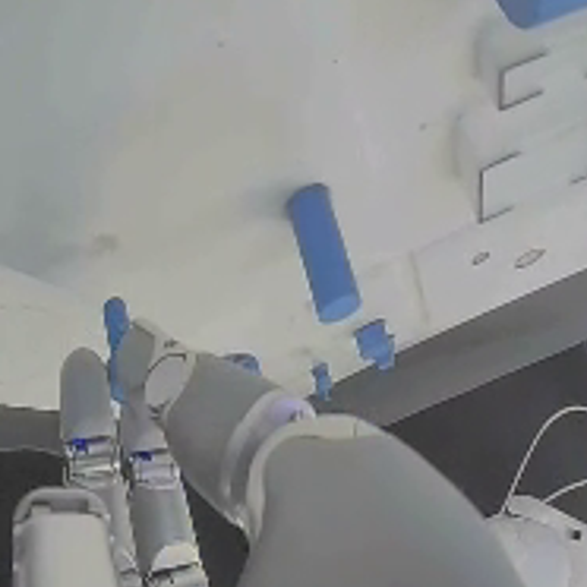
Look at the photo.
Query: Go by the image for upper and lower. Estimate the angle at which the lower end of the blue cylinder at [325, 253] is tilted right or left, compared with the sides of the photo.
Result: Right by 18 degrees.
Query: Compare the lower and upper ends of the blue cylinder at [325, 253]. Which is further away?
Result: The upper end.
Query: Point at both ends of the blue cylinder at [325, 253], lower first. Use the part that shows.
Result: [345, 317] and [303, 189]
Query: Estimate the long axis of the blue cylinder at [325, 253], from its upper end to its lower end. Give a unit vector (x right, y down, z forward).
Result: [0.29, 0.83, -0.47]
